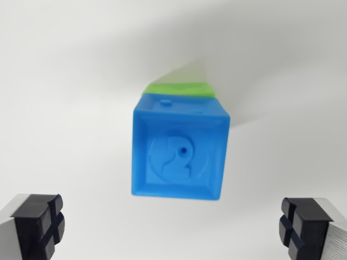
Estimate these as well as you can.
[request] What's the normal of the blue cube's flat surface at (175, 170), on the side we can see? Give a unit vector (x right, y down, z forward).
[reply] x=-0.01, y=0.29, z=-0.96
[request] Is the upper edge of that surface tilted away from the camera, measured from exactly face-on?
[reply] no
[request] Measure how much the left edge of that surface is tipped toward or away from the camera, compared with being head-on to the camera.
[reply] 0°
